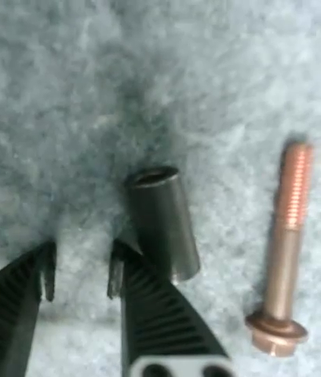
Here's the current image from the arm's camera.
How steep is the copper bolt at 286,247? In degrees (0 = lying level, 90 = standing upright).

4°.

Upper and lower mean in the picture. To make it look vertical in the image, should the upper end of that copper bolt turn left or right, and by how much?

Turn it left by 8°.

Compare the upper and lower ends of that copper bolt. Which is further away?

Lower.

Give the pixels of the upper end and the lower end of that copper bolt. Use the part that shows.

301,143 and 270,354

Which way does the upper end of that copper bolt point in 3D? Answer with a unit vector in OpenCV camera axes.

(0.08, -0.99, -0.13)

